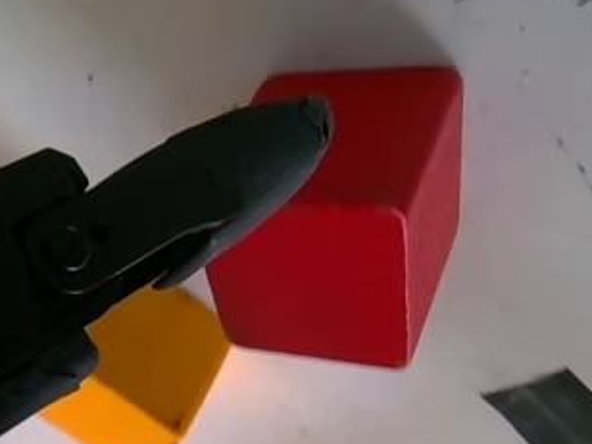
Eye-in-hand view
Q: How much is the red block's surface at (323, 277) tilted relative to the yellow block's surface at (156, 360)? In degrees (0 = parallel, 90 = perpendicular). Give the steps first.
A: Normal (right, down, forward): [-0.38, 0.62, -0.69]
Other normal: [0.51, -0.54, -0.67]
Result: 86 degrees.
